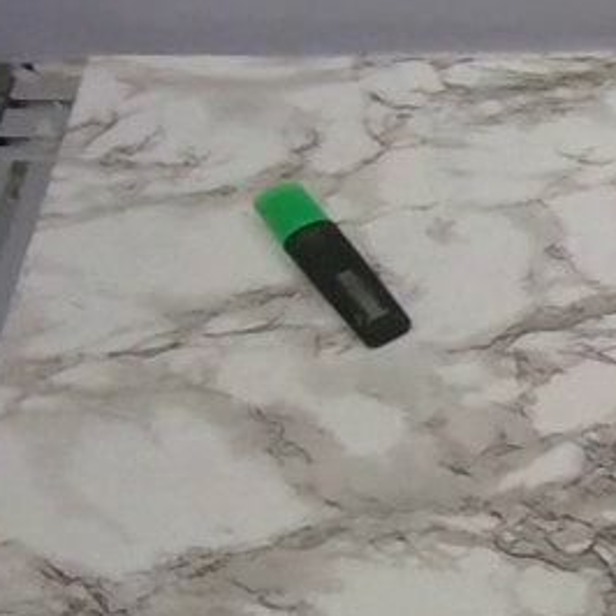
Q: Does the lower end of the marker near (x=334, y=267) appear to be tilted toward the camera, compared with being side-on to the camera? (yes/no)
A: Yes.
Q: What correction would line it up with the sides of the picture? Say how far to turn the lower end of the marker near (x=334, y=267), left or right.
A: Turn it 40 degrees left.
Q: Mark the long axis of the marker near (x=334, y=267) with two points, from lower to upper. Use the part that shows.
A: (x=394, y=340) and (x=268, y=188)
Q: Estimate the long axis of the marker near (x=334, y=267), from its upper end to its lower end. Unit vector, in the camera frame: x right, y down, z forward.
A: (0.43, 0.61, -0.67)
